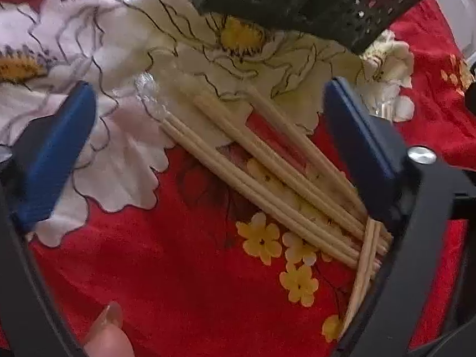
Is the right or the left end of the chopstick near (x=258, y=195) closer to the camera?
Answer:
Left
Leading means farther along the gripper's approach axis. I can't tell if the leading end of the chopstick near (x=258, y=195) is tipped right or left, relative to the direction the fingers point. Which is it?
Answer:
Left
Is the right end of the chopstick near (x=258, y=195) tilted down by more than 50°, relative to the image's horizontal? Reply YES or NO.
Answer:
NO
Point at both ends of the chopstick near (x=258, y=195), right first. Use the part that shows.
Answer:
(x=359, y=261) and (x=162, y=118)
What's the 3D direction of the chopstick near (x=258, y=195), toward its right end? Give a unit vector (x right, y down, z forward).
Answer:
(0.74, 0.60, 0.29)
